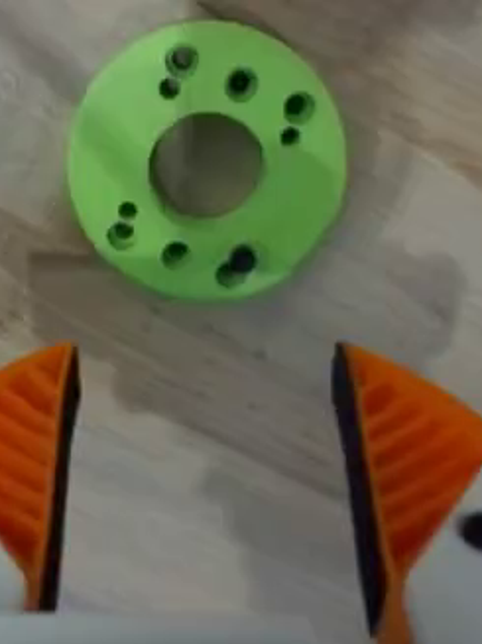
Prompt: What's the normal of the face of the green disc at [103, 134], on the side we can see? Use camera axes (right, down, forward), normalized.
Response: [0.08, 0.39, -0.92]

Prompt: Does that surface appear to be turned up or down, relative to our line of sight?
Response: down

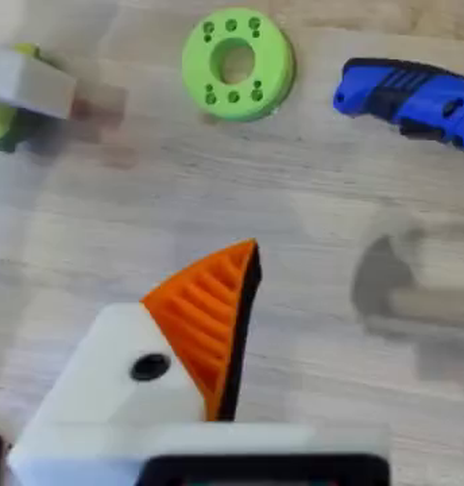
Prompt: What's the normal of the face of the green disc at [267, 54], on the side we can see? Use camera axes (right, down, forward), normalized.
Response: [-0.41, 0.00, -0.91]

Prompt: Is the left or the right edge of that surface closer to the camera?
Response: right

